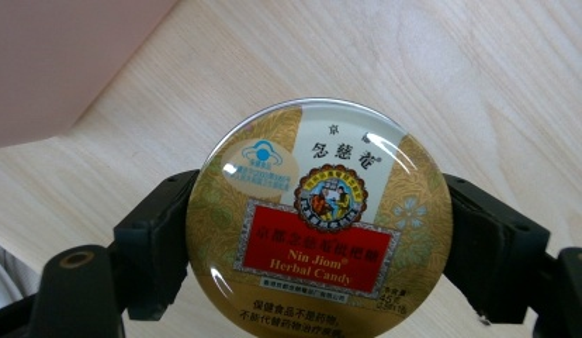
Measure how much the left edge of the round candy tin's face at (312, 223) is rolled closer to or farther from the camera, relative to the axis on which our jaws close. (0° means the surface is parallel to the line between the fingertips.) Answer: 1° farther
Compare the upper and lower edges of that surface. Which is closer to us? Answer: upper
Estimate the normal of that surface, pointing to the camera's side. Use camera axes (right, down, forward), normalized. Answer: [0.01, 0.20, -0.98]
